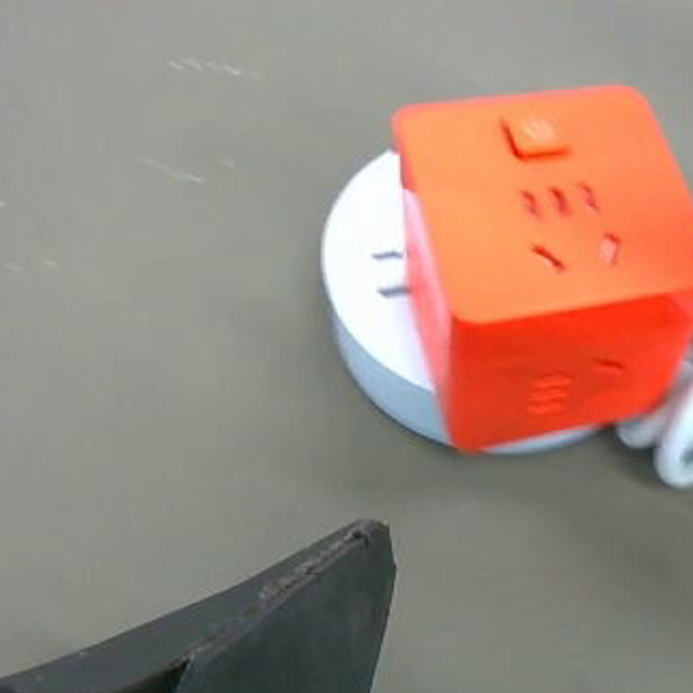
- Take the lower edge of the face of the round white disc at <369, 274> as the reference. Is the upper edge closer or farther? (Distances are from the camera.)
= Farther
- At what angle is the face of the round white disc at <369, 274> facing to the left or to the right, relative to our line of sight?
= Left by 8 deg
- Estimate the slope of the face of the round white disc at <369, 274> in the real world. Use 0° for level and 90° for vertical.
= 3 deg
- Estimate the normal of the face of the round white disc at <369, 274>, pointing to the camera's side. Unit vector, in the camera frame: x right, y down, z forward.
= [-0.14, -0.51, -0.85]
